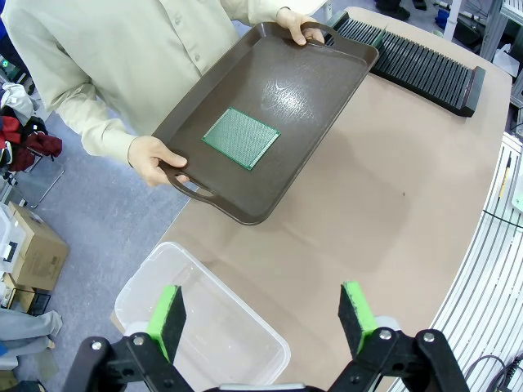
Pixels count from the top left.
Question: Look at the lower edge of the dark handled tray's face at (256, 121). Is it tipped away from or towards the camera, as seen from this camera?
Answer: Towards

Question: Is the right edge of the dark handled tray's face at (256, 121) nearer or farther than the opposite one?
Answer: Nearer

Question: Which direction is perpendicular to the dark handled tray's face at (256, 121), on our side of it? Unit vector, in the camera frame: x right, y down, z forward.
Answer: (-0.28, -0.34, -0.90)

